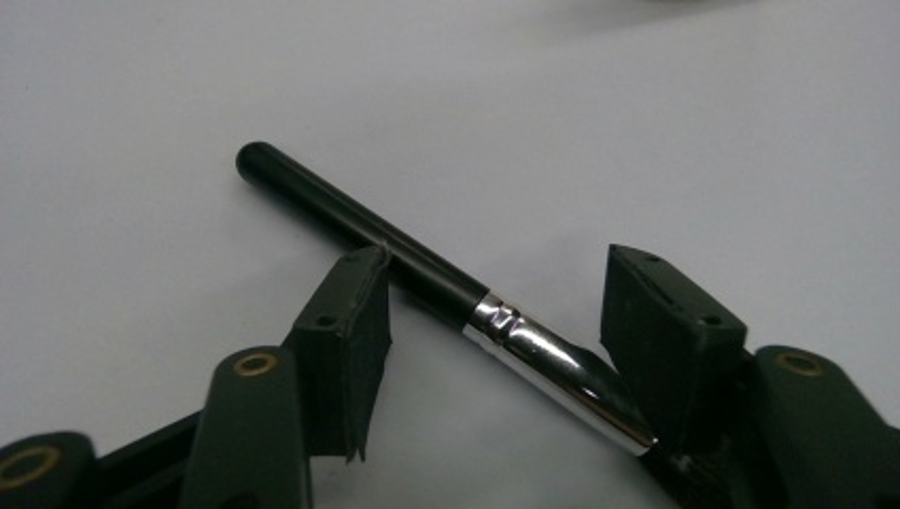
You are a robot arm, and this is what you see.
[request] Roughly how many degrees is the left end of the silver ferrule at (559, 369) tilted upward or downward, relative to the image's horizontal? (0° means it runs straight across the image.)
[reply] Up by 37°
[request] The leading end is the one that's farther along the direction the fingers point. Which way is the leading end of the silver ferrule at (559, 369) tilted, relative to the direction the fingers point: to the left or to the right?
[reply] Left
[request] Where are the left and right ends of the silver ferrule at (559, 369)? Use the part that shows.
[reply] (475, 307) and (655, 441)
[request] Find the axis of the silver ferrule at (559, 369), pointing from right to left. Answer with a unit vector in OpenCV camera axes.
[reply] x=-0.79, y=-0.57, z=0.24
